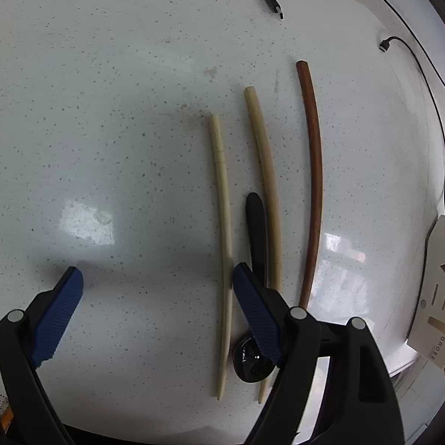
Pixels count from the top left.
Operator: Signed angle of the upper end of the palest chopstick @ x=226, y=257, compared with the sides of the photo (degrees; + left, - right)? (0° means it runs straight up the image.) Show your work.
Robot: Ends: upper x=213, y=113; lower x=221, y=400
Result: 1
